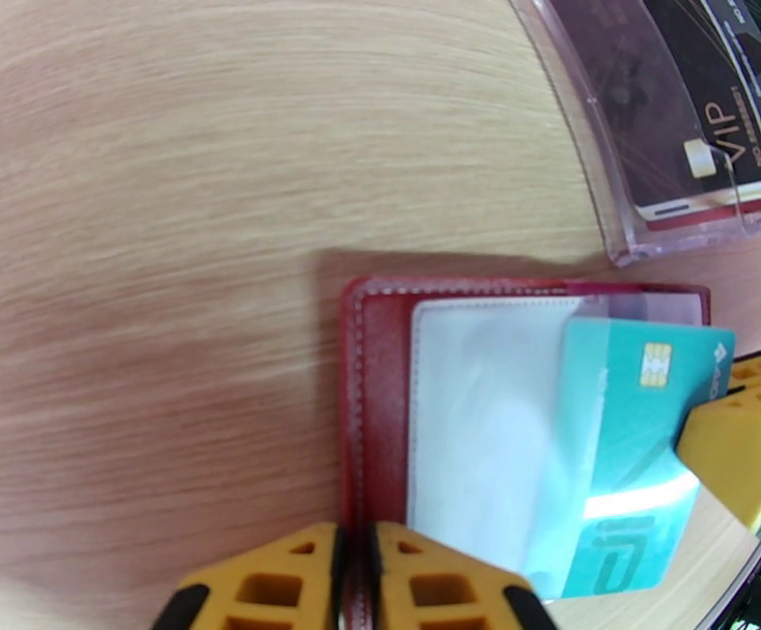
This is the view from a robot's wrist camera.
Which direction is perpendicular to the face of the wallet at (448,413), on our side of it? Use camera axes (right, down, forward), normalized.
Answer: (0.24, 0.03, -0.97)
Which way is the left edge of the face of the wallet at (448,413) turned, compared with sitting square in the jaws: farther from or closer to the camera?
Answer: Closer to the camera.
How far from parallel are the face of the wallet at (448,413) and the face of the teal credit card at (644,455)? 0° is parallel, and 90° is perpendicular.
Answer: 24°.
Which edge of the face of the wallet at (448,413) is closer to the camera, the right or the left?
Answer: The left edge.
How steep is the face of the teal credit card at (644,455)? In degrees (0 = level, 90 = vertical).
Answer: 30°.
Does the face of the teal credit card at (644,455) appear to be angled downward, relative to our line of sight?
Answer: Yes.
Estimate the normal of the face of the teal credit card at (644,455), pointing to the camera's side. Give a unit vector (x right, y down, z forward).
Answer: (-0.16, 0.10, -0.98)
